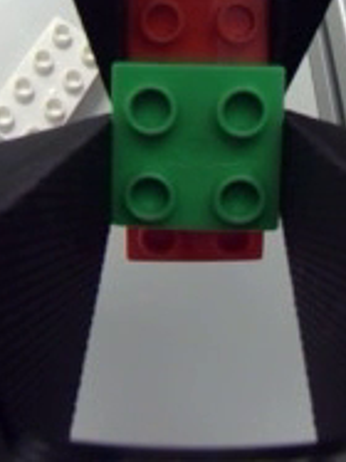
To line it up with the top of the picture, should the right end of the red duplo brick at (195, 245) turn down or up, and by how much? Turn it 1 degree up.
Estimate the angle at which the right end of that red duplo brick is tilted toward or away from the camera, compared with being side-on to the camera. 7 degrees toward.
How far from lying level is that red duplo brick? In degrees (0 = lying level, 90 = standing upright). 27 degrees.
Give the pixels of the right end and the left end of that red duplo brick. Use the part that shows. (263, 244) and (126, 243)
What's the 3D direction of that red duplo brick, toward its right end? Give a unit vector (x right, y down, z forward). (0.99, 0.02, -0.16)
